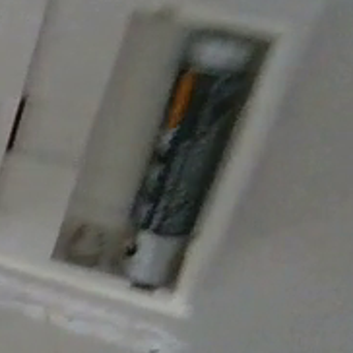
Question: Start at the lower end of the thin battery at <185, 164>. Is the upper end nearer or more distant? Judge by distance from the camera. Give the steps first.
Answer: Ends: upper <231, 32>; lower <141, 287>
Axis, lower to upper (right, down, forward): (0.28, -0.93, -0.22)
Result: nearer

